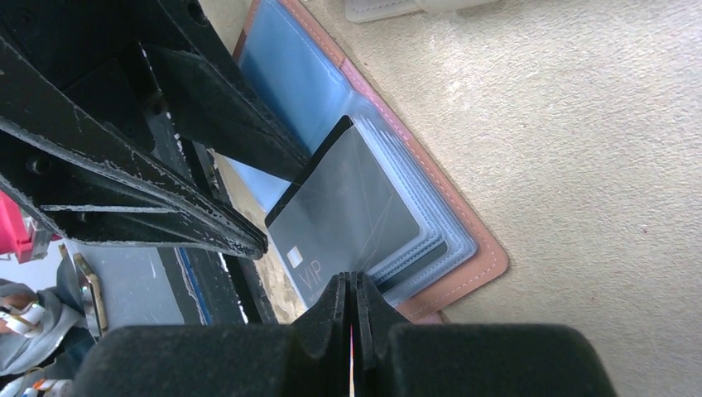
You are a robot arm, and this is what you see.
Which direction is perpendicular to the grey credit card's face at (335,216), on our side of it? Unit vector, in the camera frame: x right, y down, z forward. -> (-0.68, 0.18, -0.71)
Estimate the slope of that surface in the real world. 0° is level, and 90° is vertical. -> 2 degrees
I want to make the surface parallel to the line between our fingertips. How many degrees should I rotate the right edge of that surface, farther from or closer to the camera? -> Turn it farther from the camera by 42 degrees
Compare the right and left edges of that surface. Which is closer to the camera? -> Right
